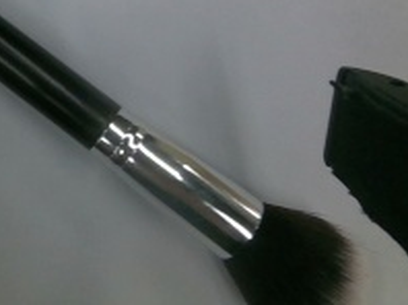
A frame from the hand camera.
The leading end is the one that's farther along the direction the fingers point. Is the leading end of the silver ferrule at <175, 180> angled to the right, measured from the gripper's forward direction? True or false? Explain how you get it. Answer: Ends: left <105, 130>; right <253, 236>
Axis, right to left (right, down, forward): (-0.81, -0.56, -0.17)
Fingers: (-0.22, -0.49, 0.84)
Result: false
